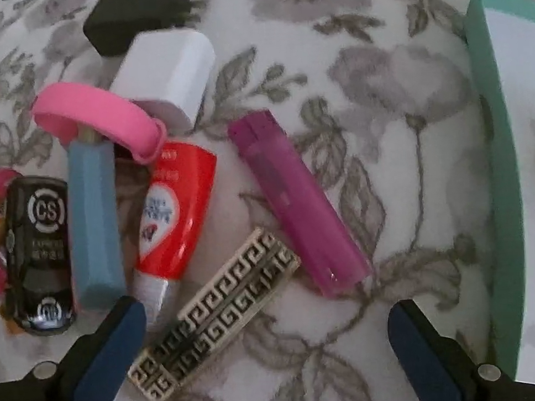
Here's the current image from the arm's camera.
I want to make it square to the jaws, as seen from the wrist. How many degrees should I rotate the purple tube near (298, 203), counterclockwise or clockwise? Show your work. Ends: upper (245, 113); lower (349, 293)
Axis, lower to upper (right, down, forward): [-0.46, -0.83, 0.32]
Fingers: [-0.01, -0.24, 0.97]
Result: Turn it 32° CW
